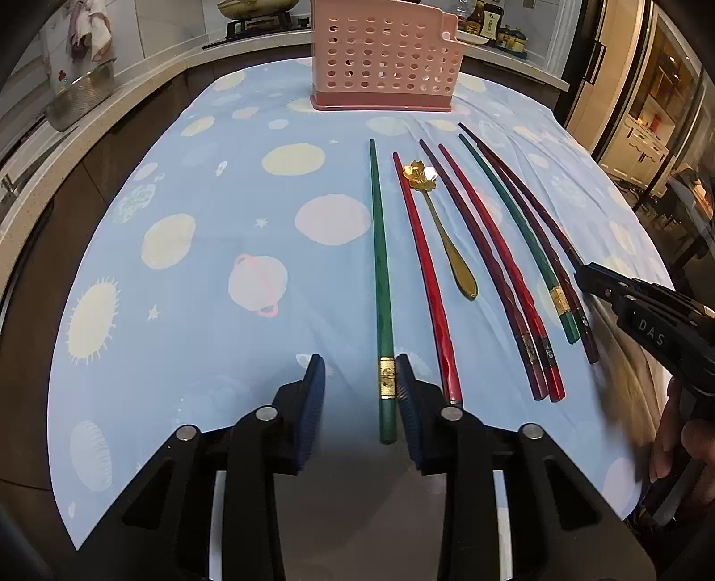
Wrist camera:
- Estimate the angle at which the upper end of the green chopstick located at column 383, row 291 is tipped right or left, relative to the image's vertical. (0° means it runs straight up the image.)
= Left by 3°.
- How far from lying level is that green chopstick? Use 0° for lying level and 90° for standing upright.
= 0°.
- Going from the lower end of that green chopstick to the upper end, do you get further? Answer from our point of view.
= Yes.
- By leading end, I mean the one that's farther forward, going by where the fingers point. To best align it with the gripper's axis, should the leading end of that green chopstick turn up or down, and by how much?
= Turn it down by 44°.
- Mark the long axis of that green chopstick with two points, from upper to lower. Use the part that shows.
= column 372, row 139 and column 388, row 444
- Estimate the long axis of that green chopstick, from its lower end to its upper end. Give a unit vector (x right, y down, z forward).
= x=0.00, y=-0.86, z=0.51
